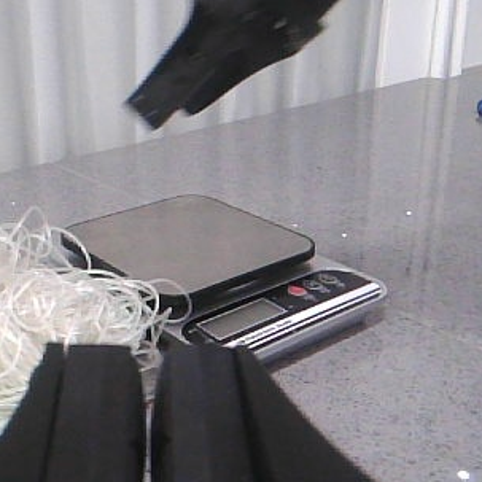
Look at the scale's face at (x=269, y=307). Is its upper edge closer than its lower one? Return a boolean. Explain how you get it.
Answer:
Normal (right, down, forward): [0.10, -0.88, -0.45]
Result: false
